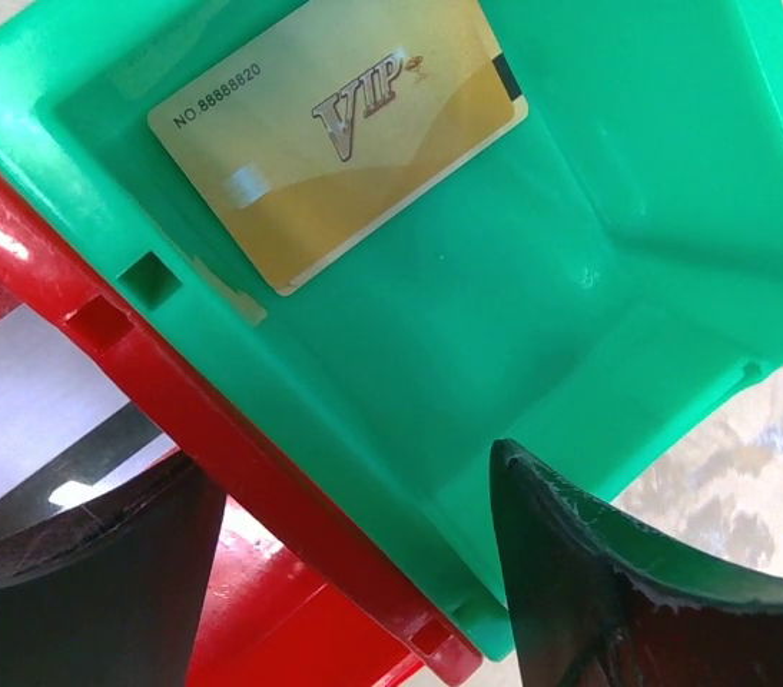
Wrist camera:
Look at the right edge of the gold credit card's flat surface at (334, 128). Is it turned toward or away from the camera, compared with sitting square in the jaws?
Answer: away from the camera
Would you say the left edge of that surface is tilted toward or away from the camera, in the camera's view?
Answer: toward the camera
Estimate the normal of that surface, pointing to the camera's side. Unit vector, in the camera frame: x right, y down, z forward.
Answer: x=0.33, y=0.27, z=-0.90
